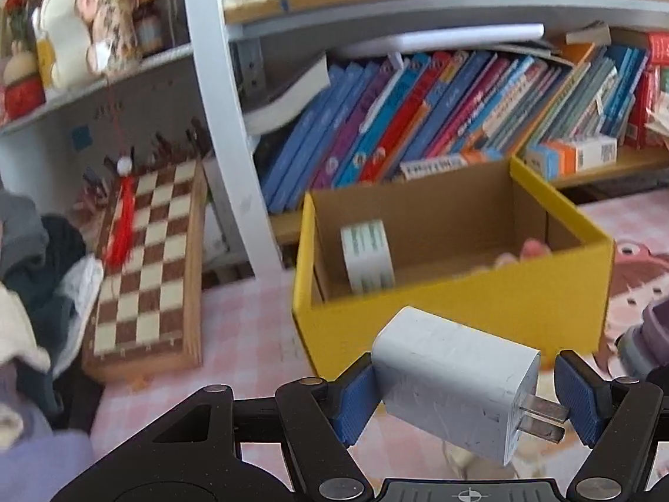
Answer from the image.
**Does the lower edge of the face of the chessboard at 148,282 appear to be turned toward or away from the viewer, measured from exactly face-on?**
toward

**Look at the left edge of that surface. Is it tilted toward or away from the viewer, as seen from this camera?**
away

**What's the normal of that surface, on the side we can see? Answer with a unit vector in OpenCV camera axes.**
x=-0.17, y=-0.57, z=-0.81

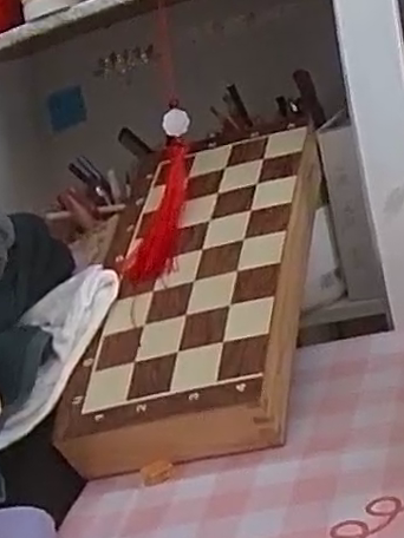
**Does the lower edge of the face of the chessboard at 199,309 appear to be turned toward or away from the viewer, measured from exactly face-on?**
toward

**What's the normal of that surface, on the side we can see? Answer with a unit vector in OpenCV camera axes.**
x=-0.37, y=-0.71, z=-0.60

